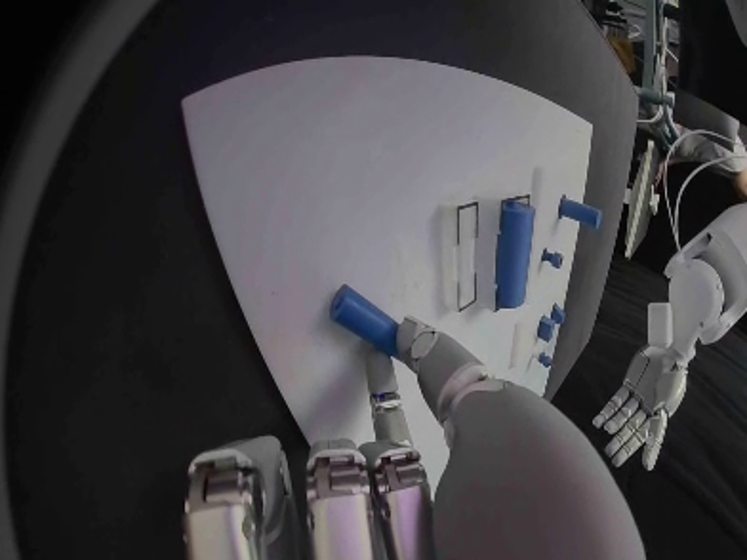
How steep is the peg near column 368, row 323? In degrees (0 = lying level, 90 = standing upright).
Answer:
10 degrees.
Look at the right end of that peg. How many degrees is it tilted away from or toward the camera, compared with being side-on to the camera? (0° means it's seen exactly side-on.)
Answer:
27 degrees away.
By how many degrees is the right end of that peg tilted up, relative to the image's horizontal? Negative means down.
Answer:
-36
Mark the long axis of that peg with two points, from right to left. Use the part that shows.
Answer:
column 403, row 349 and column 332, row 297
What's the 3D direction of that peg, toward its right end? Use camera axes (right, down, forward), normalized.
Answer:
(0.76, 0.53, 0.39)
